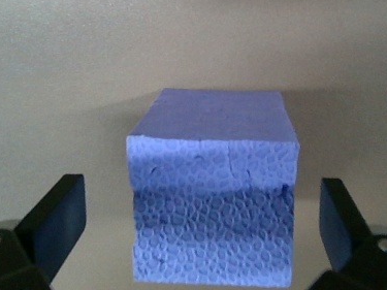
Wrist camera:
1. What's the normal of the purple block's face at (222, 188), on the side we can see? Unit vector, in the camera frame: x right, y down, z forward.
(-0.09, 0.32, -0.94)
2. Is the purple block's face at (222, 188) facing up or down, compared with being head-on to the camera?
Down
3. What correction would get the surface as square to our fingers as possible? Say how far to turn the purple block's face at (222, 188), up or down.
0°
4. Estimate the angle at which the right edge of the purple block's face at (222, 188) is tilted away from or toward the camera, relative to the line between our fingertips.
0°
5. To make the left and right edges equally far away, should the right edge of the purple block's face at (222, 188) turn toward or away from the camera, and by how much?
Turn it 1° away from the camera
